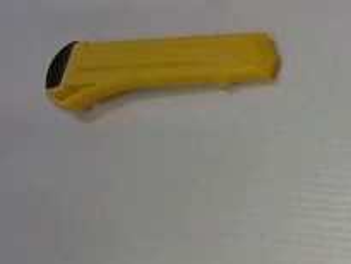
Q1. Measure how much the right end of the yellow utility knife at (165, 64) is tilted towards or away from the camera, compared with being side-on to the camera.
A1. Towards by 38 deg

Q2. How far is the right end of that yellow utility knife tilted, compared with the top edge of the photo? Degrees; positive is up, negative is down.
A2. 5

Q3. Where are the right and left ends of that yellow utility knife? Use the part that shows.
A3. (277, 53) and (39, 75)

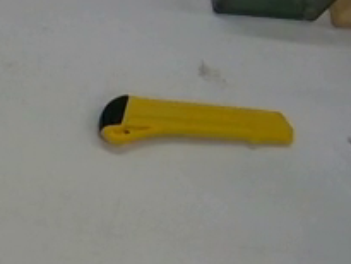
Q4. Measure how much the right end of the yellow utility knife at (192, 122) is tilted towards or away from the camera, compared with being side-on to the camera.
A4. Away by 32 deg

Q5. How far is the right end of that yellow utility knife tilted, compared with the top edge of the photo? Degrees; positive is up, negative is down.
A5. -4

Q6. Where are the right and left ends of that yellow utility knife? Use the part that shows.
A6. (295, 129) and (99, 115)

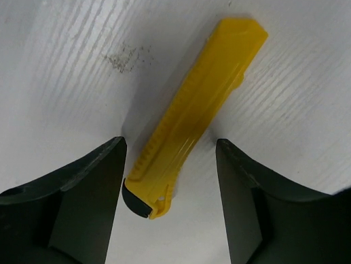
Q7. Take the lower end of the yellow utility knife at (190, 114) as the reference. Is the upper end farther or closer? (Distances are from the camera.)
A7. Closer

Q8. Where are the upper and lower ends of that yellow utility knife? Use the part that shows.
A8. (247, 16) and (133, 211)

